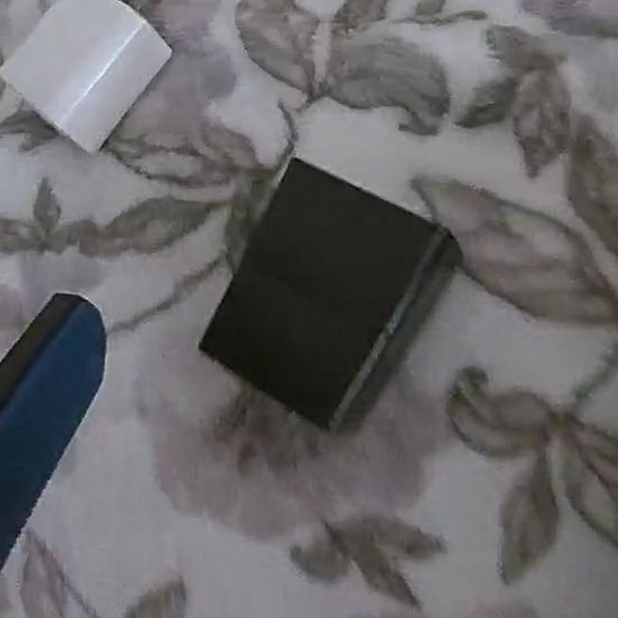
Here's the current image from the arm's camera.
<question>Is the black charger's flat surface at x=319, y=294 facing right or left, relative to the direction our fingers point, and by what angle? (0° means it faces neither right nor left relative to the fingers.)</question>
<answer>19° left</answer>
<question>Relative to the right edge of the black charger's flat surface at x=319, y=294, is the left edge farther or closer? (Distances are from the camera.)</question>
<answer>farther</answer>
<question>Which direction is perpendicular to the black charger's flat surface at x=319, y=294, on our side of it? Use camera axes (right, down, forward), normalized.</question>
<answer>x=-0.35, y=-0.10, z=-0.93</answer>
